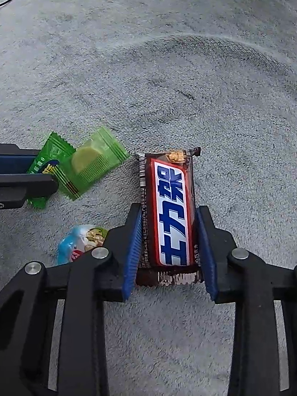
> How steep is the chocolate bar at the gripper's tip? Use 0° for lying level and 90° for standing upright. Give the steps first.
Ends: lower [171, 285]; upper [167, 148]
Axis, upper to lower (right, down, forward): (0.00, 0.99, -0.15)
Up: (-0.09, -0.09, -0.99)
Result: 3°.
